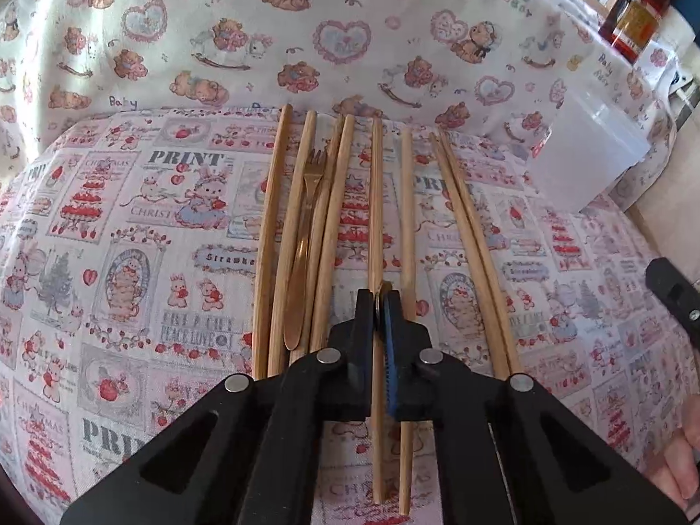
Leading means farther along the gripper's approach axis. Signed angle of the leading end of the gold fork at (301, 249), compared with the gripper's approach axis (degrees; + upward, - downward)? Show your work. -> Ends: upper (318, 148); lower (291, 350)
Axis, lower to upper (right, down, forward): x=0.02, y=-0.87, z=0.49
Fingers: x=0.06, y=-0.39, z=0.92
Result: 38
